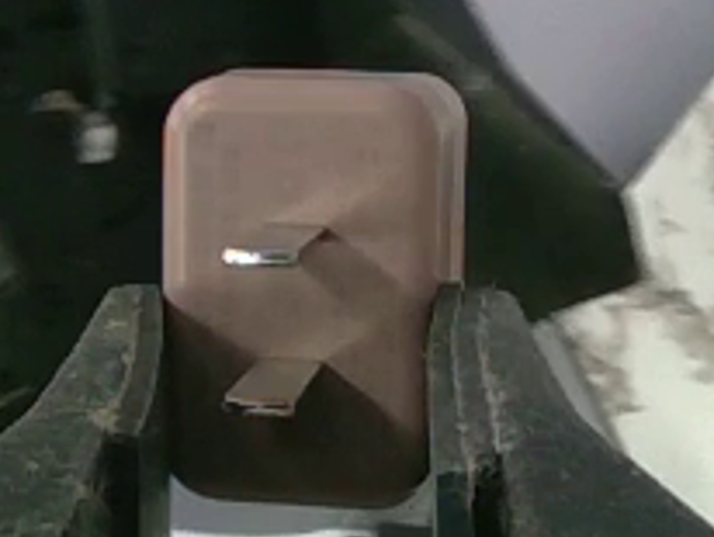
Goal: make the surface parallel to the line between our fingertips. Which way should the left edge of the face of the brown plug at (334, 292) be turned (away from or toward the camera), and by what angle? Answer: turn it 1 deg toward the camera
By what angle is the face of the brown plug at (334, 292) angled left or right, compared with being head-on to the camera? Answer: 2 deg left
